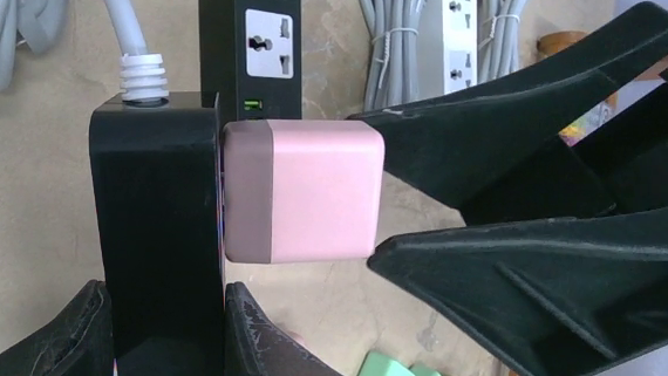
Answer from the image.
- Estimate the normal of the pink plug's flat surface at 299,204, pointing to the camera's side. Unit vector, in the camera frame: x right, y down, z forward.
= [0.28, 0.26, -0.92]
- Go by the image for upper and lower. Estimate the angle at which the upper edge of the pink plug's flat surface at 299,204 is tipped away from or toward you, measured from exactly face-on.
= Toward me by 17°.
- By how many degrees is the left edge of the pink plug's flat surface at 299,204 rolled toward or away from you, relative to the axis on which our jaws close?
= Toward me by 2°.
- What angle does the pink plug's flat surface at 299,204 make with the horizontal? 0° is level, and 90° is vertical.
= 35°.
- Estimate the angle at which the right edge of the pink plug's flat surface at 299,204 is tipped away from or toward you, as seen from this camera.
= Away from me by 13°.
